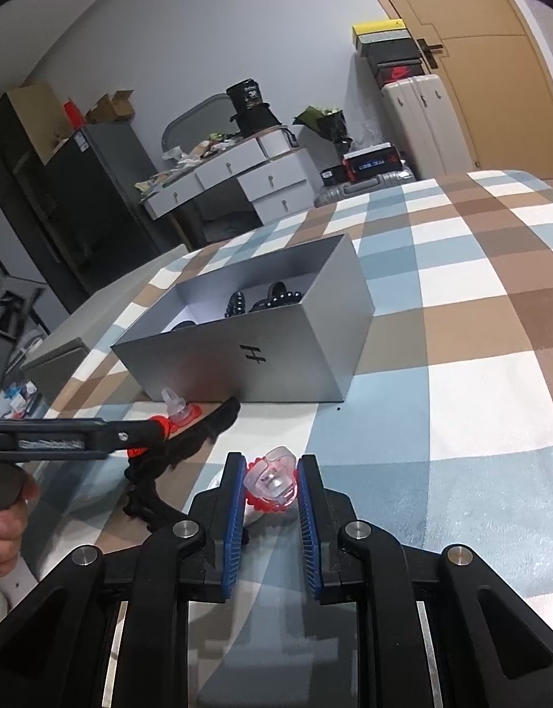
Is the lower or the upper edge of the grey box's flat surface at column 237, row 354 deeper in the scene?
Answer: Lower
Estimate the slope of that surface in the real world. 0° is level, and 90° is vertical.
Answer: 89 deg
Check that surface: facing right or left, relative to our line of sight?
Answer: Left
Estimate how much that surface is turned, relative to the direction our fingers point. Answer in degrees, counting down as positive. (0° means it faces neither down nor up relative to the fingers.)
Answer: 33
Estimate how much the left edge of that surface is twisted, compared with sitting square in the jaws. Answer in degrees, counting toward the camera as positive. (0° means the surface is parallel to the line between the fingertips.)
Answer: -24
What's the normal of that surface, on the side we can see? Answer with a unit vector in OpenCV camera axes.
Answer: x=-0.39, y=0.63, z=-0.67
